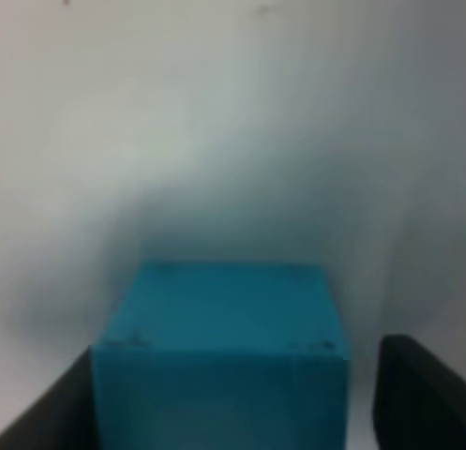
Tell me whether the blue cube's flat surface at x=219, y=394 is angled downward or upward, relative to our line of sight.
down

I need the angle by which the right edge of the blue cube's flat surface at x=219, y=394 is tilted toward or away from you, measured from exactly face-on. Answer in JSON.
{"direction": "toward", "degrees": 4}

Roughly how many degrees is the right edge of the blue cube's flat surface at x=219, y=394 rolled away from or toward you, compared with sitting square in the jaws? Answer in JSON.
{"direction": "toward", "degrees": 4}

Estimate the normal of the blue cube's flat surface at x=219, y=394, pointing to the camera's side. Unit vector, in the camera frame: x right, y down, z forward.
(-0.04, 0.20, -0.98)

